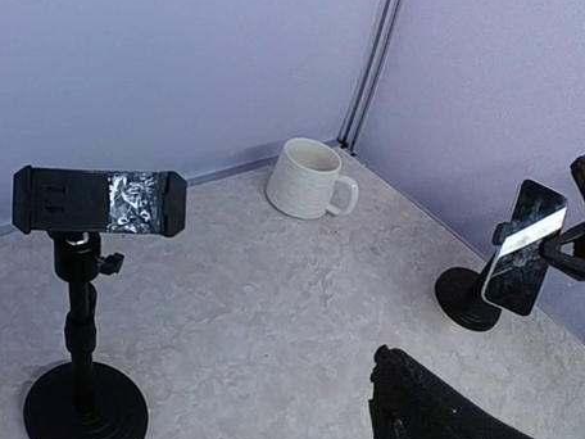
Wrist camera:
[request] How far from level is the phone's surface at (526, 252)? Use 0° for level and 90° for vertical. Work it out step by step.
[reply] Normal (right, down, forward): [-0.24, -0.15, -0.96]
Up: [0.28, -0.75, -0.60]
Result: 52 degrees.
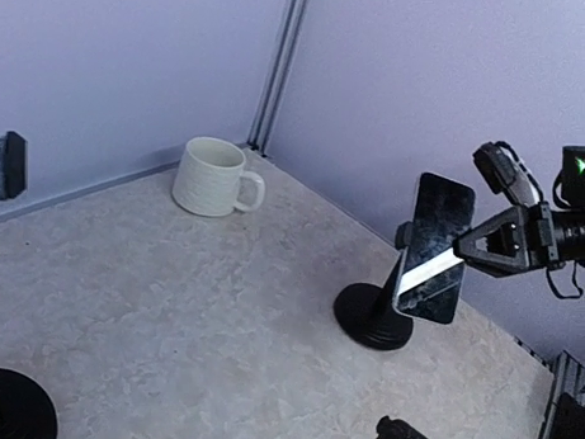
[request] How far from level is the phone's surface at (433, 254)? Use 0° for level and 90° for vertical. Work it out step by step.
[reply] Normal (right, down, forward): [0.09, -0.20, -0.98]
Up: [0.32, -0.79, -0.53]
Result: 46 degrees.
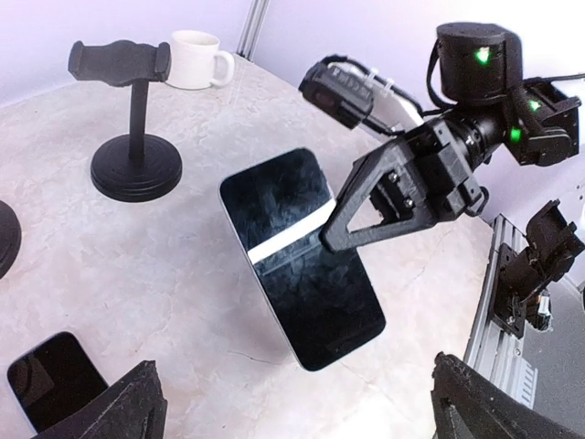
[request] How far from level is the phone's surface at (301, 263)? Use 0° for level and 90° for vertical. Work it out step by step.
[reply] Normal (right, down, forward): [0.22, -0.03, -0.97]
Up: [0.31, -0.67, -0.68]
Result: 41 degrees.
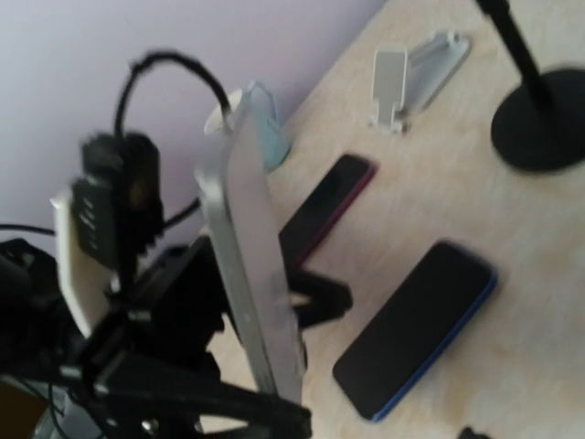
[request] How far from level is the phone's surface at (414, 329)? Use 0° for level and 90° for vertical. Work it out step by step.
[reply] Normal (right, down, forward): [-0.70, -0.53, -0.48]
Up: [-0.68, -0.54, -0.49]
Result: 2 degrees.
